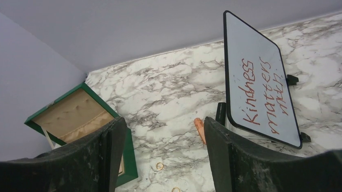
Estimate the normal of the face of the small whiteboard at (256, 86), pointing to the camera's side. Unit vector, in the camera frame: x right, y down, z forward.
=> (0.50, -0.37, -0.78)
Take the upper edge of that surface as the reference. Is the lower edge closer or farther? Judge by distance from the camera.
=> Closer
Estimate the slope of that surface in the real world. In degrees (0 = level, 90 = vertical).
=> 56°
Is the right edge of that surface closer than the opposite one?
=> No
